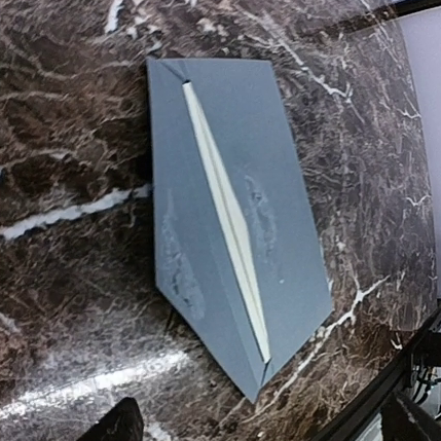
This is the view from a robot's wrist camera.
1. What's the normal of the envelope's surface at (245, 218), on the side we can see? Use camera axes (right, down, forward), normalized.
[0.67, -0.07, -0.74]
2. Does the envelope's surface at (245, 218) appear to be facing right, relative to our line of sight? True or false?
True.
